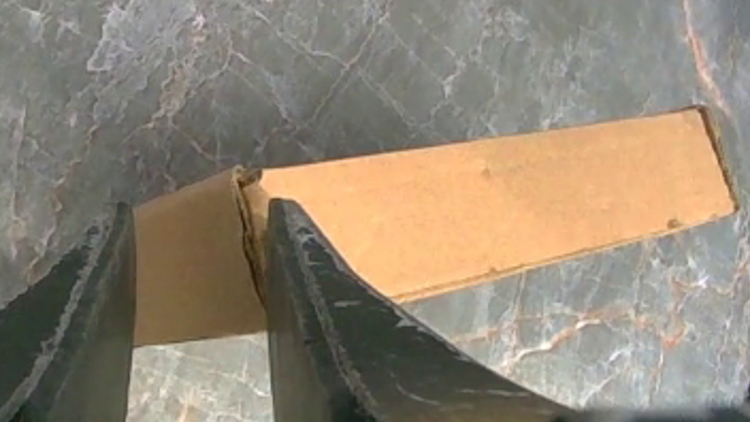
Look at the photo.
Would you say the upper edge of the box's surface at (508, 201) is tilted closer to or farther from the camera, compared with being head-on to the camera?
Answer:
Farther from the camera.
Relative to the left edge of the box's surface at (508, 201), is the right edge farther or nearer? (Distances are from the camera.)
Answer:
Farther.
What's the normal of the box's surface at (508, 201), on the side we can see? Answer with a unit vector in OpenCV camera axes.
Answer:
(0.59, -0.20, -0.78)
